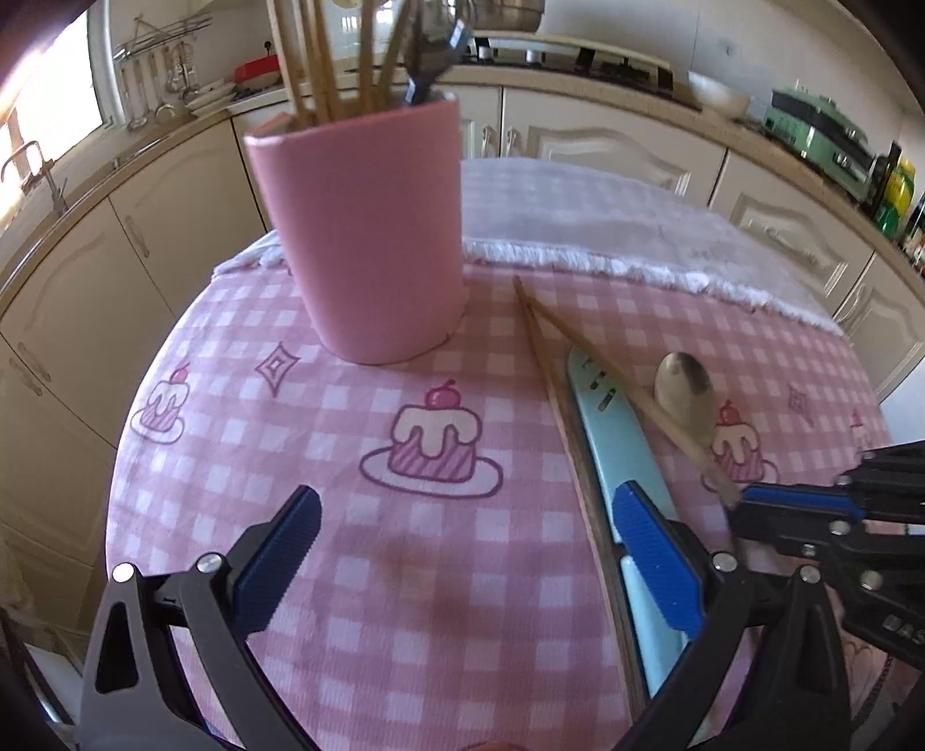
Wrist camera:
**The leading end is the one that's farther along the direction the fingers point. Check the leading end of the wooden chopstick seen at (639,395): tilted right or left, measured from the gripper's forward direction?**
left

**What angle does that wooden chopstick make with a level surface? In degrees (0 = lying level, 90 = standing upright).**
8°

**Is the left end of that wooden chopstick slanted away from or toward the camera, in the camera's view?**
away

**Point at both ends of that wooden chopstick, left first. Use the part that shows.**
(528,296) and (738,503)

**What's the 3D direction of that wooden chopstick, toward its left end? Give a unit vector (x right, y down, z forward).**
x=-0.48, y=-0.63, z=0.61

